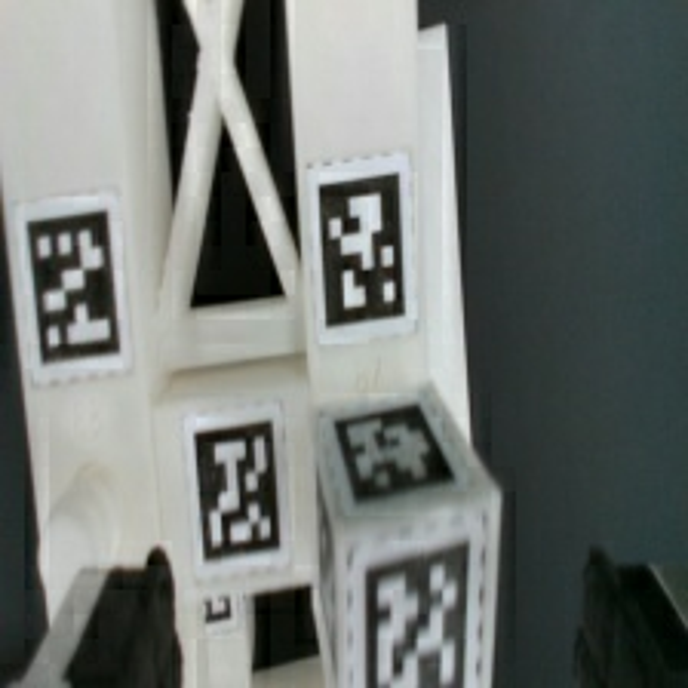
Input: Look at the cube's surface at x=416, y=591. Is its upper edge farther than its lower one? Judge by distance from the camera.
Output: Nope
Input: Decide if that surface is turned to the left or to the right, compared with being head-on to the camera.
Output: To the right
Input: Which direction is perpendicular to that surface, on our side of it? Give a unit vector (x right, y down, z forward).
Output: (0.22, 0.31, -0.92)
